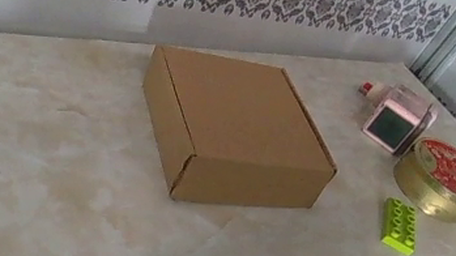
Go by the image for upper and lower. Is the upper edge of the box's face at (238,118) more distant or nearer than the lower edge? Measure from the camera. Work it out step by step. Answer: Normal (right, down, forward): [0.41, -0.71, -0.58]
Result: more distant
